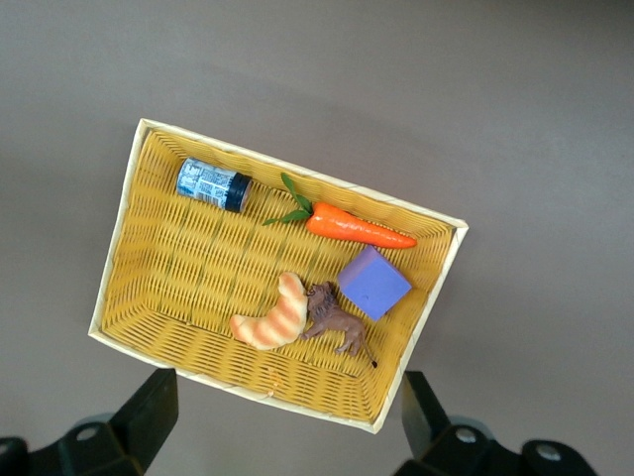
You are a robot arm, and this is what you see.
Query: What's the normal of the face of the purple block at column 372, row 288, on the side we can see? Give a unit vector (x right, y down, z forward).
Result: x=-0.06, y=0.13, z=-0.99
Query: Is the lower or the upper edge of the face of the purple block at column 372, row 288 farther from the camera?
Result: lower
